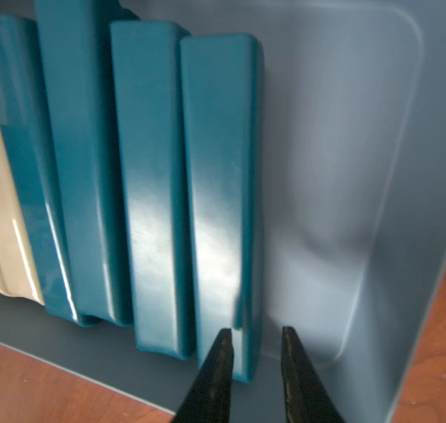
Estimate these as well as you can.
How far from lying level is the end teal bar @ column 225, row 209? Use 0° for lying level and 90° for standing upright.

0°

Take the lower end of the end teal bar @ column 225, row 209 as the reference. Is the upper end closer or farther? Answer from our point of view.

closer

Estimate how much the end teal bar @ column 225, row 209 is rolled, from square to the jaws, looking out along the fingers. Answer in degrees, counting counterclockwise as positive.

0

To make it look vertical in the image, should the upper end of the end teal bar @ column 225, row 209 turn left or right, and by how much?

turn it right by 2°

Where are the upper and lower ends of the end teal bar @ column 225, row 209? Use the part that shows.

column 217, row 32 and column 232, row 384

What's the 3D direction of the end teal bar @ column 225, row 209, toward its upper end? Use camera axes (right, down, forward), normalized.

[-0.05, -0.96, -0.27]

